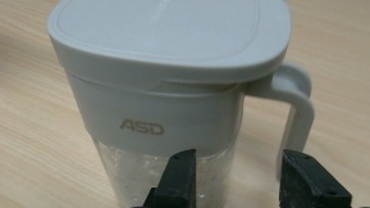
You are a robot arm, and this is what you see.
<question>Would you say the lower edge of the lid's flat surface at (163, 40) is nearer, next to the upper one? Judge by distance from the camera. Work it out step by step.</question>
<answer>Normal (right, down, forward): x=0.00, y=-0.73, z=-0.68
Result: Yep</answer>
